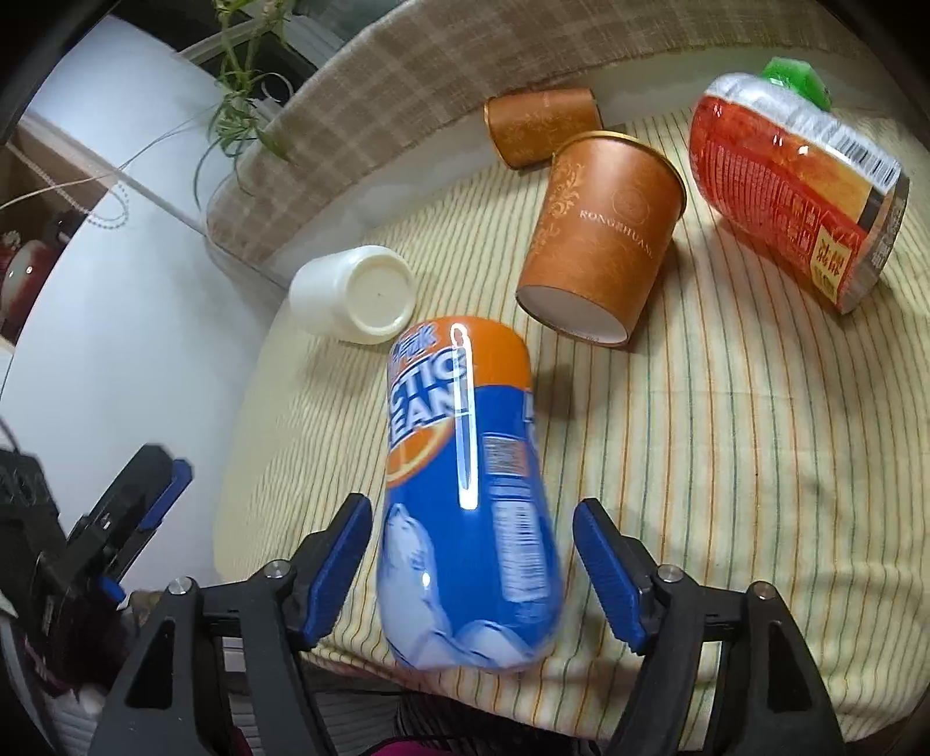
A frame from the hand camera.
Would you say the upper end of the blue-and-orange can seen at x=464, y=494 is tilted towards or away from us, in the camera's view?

away

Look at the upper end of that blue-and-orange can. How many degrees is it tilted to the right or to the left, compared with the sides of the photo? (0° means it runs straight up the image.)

2 deg left

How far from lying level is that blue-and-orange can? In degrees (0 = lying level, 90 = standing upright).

0 deg

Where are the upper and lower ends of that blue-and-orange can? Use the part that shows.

x=458, y=316 and x=472, y=669

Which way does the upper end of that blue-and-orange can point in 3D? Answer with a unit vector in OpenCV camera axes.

(-0.03, -0.83, 0.55)

